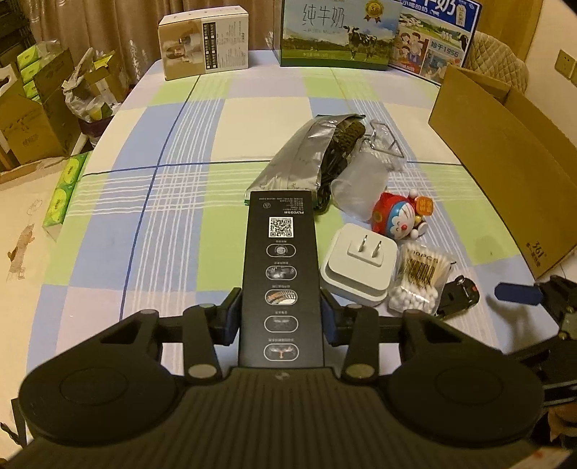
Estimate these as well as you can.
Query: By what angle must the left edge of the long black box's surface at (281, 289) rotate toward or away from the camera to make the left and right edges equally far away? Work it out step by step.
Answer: Normal (right, down, forward): (0.02, -0.58, -0.82)
Result: 0 degrees.
